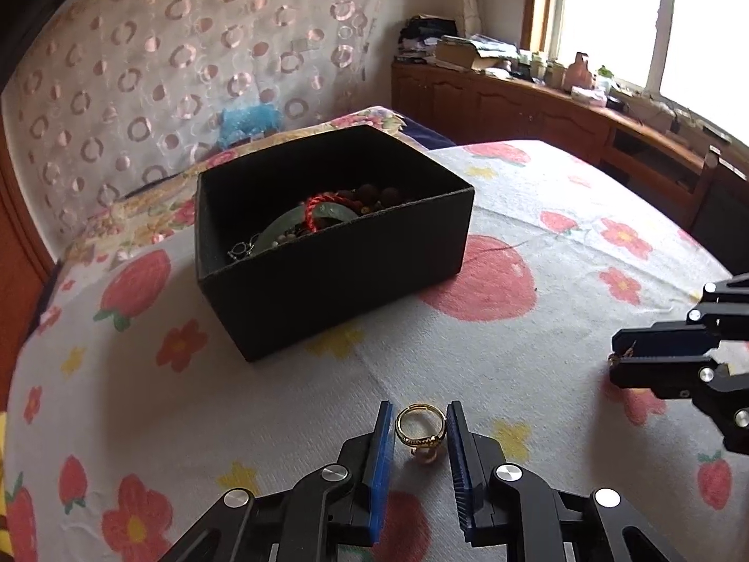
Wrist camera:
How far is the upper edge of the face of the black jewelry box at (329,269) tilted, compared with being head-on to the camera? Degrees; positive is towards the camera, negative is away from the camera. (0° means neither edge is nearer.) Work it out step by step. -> Normal (right, down, forward): x=0.45, y=0.60, z=-0.67
Result: 38
